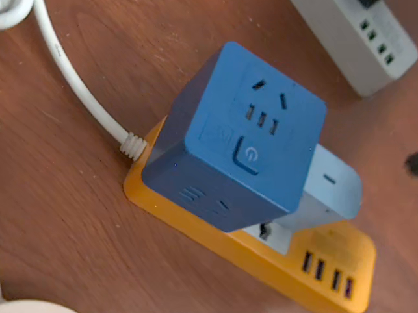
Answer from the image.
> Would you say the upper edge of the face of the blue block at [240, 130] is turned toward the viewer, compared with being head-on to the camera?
no
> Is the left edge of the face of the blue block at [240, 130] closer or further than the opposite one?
closer
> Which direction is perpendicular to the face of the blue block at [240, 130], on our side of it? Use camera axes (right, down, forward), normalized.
x=0.41, y=-0.29, z=-0.86
